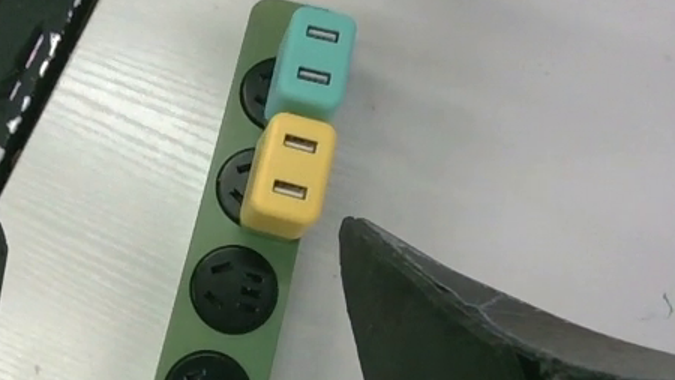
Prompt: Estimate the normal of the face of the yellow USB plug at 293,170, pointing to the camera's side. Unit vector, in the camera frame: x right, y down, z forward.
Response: x=0.23, y=-0.20, z=-0.95

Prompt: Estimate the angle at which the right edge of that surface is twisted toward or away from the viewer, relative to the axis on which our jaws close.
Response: 1 degree toward.

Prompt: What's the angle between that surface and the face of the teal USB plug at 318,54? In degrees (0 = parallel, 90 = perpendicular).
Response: 1 degree.

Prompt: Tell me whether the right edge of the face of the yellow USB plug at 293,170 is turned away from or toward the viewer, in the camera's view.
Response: Away.

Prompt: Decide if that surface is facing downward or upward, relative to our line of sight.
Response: Up.

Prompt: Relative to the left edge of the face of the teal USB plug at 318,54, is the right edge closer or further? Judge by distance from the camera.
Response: Further.

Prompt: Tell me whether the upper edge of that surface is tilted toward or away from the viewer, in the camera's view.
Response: Away.

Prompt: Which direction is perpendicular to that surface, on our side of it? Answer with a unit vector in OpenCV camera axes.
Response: x=0.21, y=-0.22, z=-0.95

